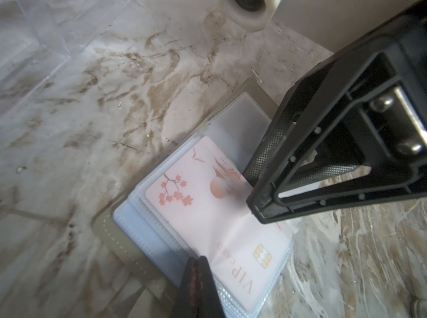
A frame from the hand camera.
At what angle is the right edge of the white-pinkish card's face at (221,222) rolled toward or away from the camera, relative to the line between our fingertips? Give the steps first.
Normal (right, down, forward): x=0.40, y=-0.37, z=-0.84
Line between the fingertips: x=1.00, y=0.00, z=0.09
Result: 19° away from the camera
